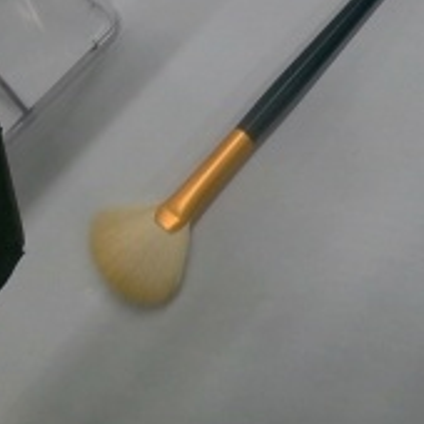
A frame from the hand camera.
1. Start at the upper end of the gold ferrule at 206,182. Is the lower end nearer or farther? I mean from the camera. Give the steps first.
Ends: lower 164,229; upper 248,135
Axis, upper to lower (right, down, forward): (-0.65, 0.74, -0.16)
Result: nearer
